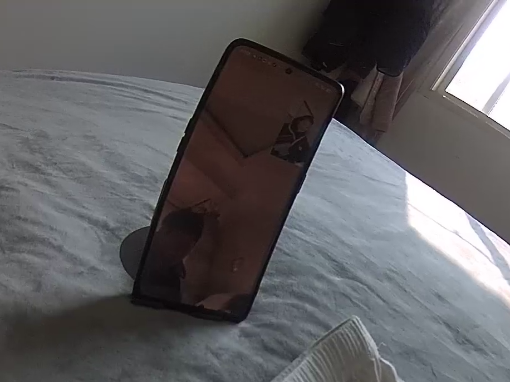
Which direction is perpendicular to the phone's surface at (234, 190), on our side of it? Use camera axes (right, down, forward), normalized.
x=0.28, y=0.10, z=-0.96
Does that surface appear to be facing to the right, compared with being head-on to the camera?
Yes
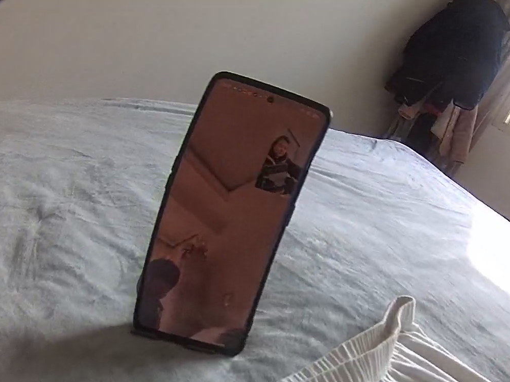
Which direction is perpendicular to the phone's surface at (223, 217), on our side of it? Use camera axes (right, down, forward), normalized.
x=0.02, y=0.03, z=-1.00
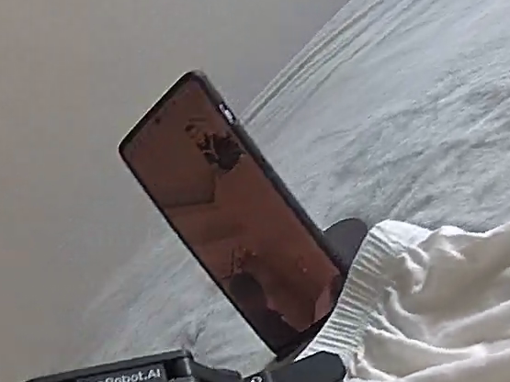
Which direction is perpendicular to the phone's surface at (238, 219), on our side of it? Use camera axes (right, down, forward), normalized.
x=-0.40, y=0.26, z=-0.88
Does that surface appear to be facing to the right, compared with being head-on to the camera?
No
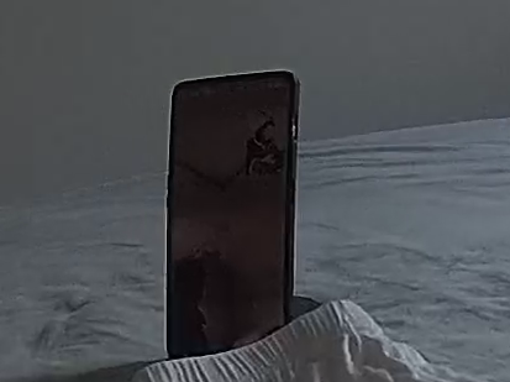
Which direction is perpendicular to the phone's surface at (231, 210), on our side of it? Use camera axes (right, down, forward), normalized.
x=-0.38, y=-0.10, z=-0.92
